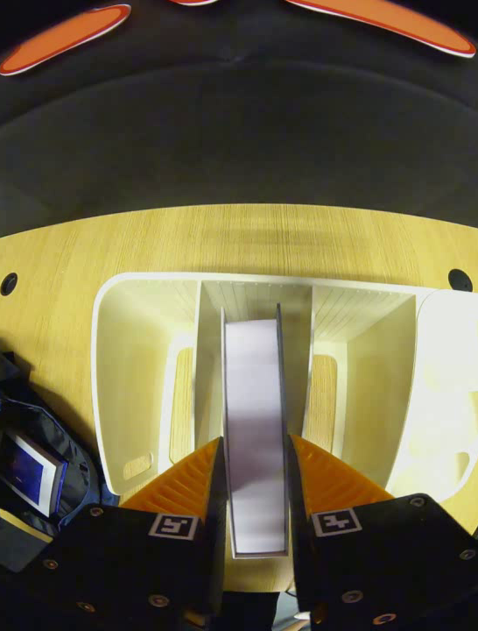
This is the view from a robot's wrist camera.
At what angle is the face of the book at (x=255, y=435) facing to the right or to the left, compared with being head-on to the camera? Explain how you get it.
Normal (right, down, forward): x=-0.07, y=-0.40, z=-0.91
Result: to the left by 1 deg

